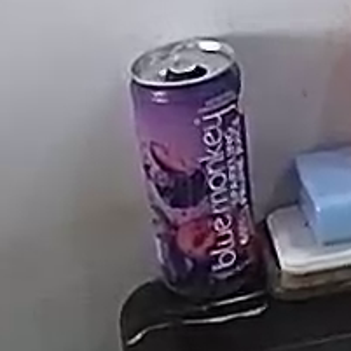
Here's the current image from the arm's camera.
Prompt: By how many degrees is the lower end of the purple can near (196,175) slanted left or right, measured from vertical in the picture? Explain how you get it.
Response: Ends: lower (215,311); upper (180,41)
Result: 7 deg right

